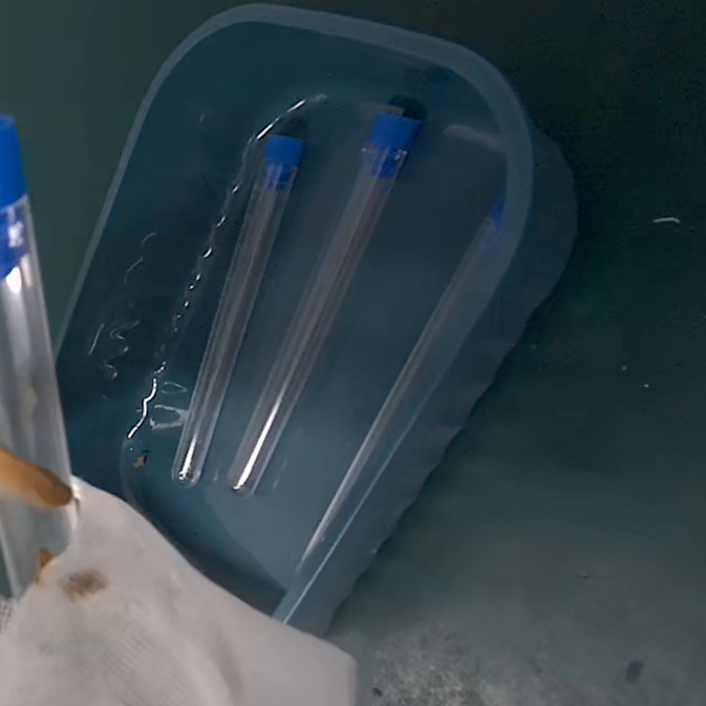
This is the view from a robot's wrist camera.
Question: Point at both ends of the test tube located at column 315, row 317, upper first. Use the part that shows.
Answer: column 404, row 115 and column 237, row 491

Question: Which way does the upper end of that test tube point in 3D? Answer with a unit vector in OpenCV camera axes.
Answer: x=0.39, y=-0.90, z=-0.20

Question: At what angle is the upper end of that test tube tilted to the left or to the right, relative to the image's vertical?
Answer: 24° right

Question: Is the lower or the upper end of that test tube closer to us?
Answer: Upper

